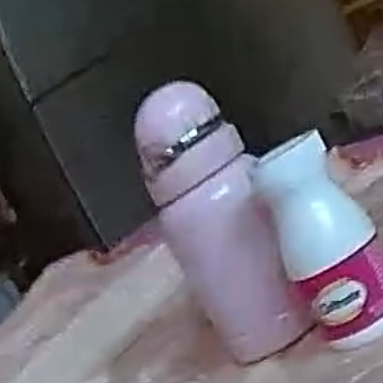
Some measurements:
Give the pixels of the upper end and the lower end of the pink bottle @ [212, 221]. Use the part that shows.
[167, 84] and [266, 357]
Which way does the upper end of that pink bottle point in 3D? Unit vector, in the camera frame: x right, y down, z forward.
[-0.39, -0.92, -0.05]
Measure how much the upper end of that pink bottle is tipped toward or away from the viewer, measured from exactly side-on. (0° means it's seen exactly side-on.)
6° toward the viewer
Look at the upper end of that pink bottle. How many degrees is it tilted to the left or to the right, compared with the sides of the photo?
20° to the left
